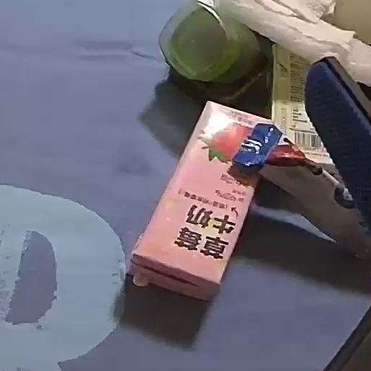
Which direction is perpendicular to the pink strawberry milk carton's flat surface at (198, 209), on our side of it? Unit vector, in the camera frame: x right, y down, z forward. [0.14, -0.48, -0.87]
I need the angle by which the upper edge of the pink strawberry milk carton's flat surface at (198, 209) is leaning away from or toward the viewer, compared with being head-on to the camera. 26 degrees away
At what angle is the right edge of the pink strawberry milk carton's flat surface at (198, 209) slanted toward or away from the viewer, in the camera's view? 10 degrees away
